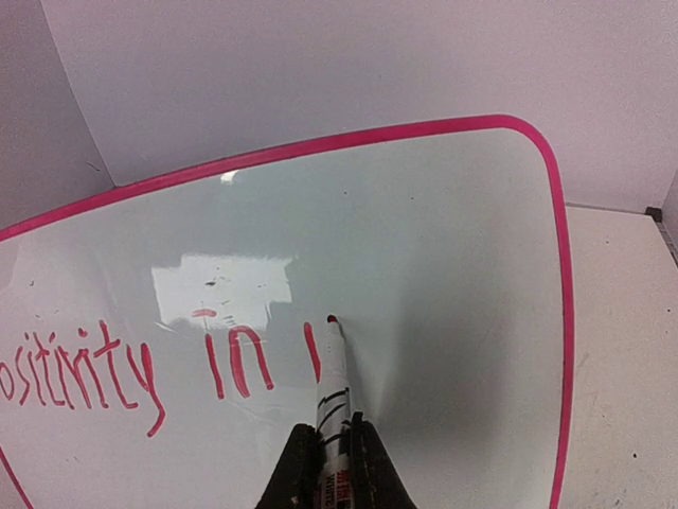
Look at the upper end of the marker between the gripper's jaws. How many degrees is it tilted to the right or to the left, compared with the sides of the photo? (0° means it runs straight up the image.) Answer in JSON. {"direction": "none", "degrees": 0}
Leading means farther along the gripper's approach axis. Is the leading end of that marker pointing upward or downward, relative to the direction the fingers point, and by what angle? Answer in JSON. {"direction": "down", "degrees": 12}
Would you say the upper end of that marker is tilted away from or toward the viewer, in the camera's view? Away.
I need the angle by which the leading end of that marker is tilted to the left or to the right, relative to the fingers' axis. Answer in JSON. {"direction": "right", "degrees": 1}
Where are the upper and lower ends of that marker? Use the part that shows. x=334, y=315 and x=333, y=508
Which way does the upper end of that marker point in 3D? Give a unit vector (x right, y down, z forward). [-0.01, -0.25, 0.97]
